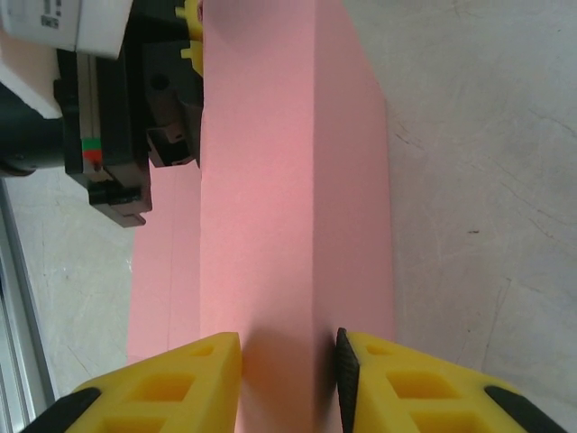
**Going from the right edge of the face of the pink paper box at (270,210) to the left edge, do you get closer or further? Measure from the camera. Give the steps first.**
Normal (right, down, forward): x=-0.39, y=-0.12, z=-0.91
Result: Further

